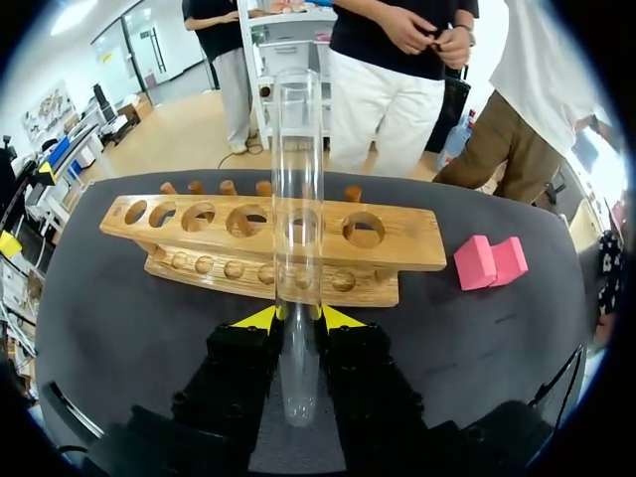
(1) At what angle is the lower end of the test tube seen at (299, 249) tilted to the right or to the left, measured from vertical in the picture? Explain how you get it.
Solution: Ends: lower (301, 426); upper (300, 69)
Result: 0°.
